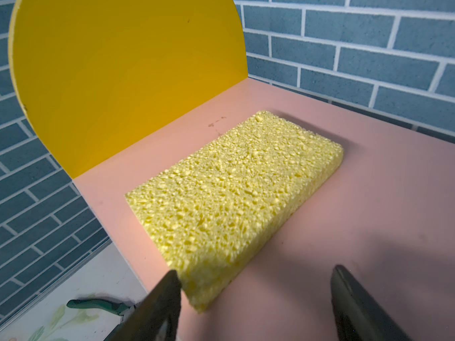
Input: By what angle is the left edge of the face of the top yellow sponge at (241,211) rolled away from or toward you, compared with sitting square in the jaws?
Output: 5° away
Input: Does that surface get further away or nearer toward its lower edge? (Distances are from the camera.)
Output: Nearer
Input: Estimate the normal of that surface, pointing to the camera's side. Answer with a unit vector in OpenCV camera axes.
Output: [-0.15, -0.69, -0.70]
